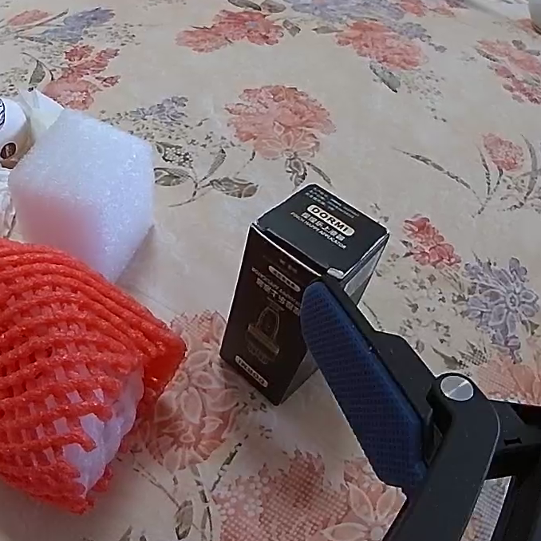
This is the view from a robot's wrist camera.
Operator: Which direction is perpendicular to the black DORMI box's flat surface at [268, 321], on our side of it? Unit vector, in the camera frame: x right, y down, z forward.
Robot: [-0.62, 0.48, -0.62]
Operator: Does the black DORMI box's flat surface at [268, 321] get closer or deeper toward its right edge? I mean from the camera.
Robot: Closer
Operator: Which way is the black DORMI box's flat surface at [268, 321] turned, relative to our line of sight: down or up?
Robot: Down
